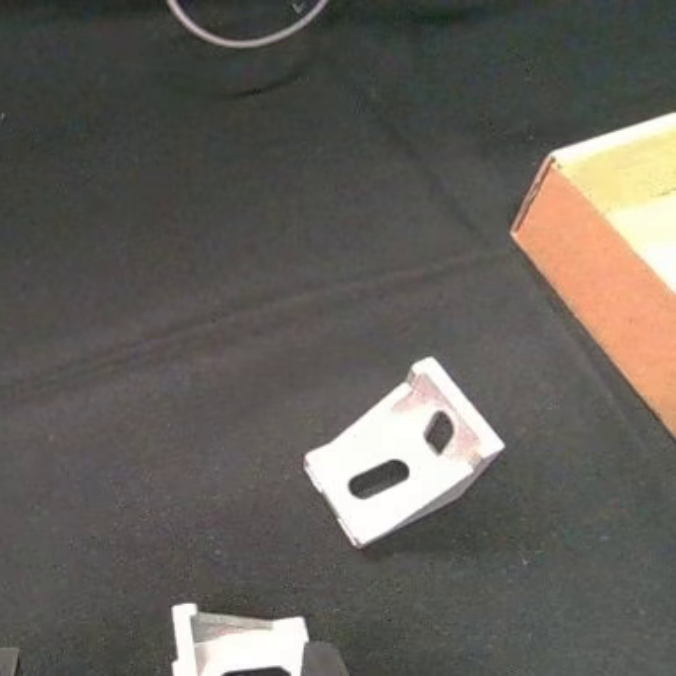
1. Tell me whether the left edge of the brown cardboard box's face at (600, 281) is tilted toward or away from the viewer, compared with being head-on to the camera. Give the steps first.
Normal (right, down, forward): [-0.89, 0.29, -0.35]
Result: away
